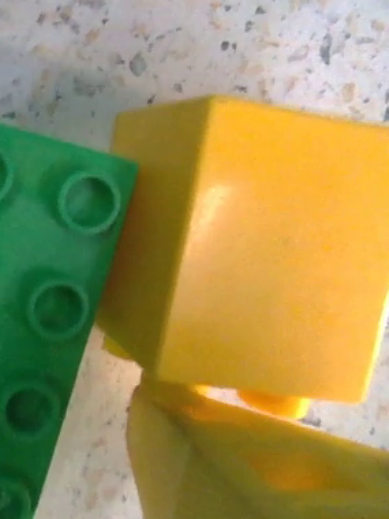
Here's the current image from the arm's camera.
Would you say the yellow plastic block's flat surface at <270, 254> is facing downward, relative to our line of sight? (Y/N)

Y

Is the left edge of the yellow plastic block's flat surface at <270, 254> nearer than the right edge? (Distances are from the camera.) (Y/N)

Y

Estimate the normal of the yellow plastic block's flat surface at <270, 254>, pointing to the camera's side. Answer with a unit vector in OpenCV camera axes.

[0.44, 0.16, -0.88]

